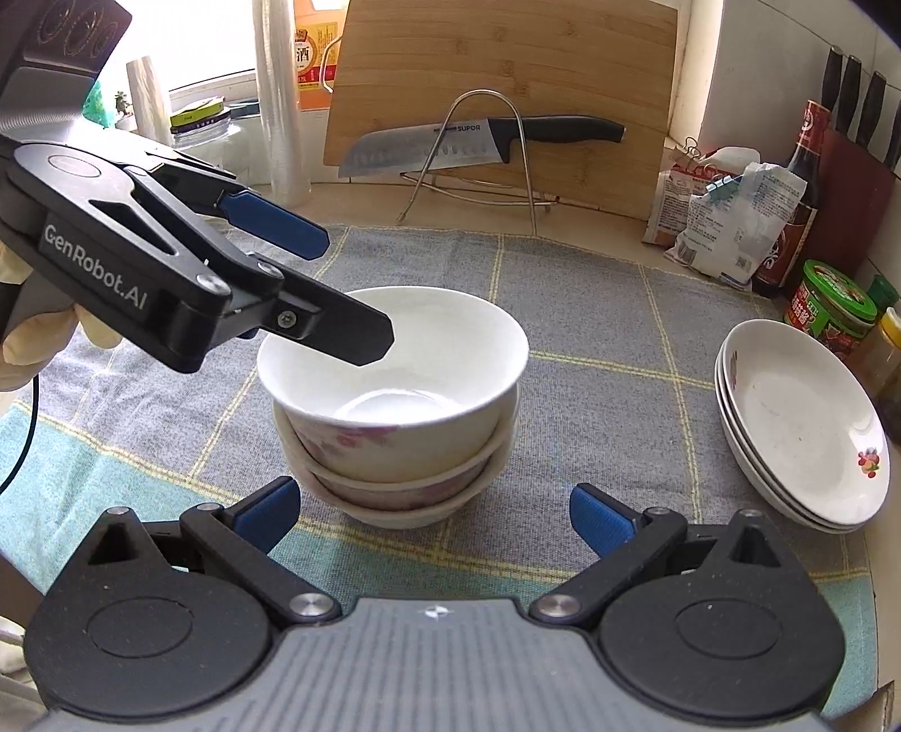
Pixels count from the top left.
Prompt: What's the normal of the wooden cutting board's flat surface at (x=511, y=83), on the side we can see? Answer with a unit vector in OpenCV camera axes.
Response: [-0.22, 0.37, -0.90]

